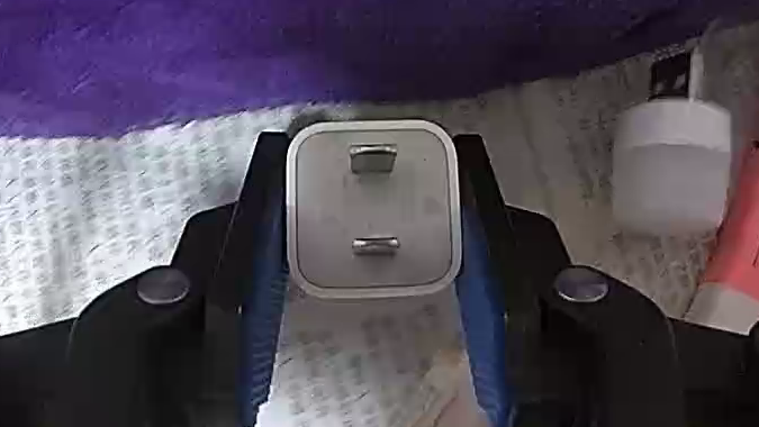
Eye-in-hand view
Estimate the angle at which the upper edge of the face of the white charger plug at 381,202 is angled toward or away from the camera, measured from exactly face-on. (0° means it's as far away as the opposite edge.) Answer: 4° away
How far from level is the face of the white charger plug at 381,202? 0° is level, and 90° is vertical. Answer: 4°
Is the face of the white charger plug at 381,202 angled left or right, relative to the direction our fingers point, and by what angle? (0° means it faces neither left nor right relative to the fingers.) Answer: 1° left
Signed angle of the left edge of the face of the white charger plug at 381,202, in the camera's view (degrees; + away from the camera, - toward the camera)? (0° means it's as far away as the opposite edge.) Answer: -1
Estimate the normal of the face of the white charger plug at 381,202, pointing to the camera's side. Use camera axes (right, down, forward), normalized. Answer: (0.01, -0.06, -1.00)
